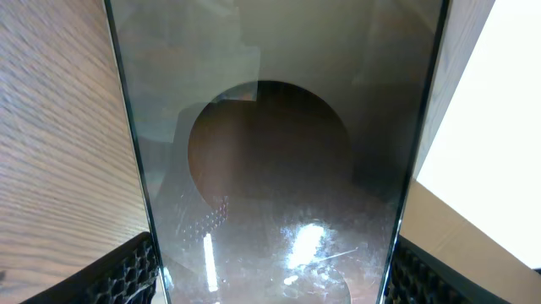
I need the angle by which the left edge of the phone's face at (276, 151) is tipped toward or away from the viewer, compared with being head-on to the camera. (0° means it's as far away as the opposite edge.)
Away by 1°
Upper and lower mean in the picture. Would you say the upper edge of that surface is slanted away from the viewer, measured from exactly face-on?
No
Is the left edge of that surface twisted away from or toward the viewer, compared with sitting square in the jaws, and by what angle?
Away by 2°
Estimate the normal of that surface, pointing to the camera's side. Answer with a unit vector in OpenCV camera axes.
[-0.05, 0.34, -0.94]
